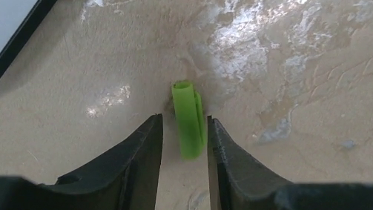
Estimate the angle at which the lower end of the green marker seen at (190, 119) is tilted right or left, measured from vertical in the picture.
10° right

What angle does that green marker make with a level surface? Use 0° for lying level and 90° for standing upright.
7°

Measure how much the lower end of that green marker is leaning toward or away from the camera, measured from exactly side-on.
37° away

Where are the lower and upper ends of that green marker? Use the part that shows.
(196, 158) and (183, 81)

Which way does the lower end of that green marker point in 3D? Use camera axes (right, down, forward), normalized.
[0.14, 0.82, 0.55]

